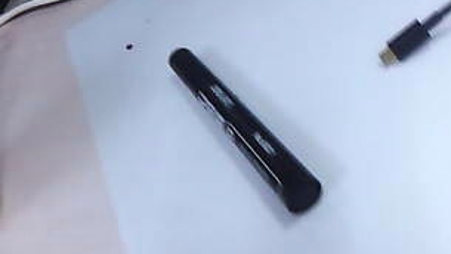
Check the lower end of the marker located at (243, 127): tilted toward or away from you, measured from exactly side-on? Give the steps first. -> Ends: lower (312, 204); upper (175, 50)
Axis, upper to lower (right, down, forward): x=0.43, y=0.50, z=-0.75
Result: Toward
